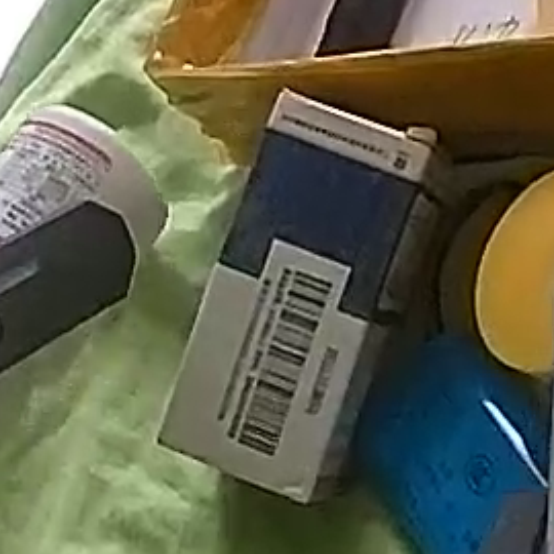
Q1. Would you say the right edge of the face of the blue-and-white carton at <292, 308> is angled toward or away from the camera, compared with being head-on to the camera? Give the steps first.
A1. Normal (right, down, forward): [-0.32, -0.07, -0.95]
Result: toward the camera

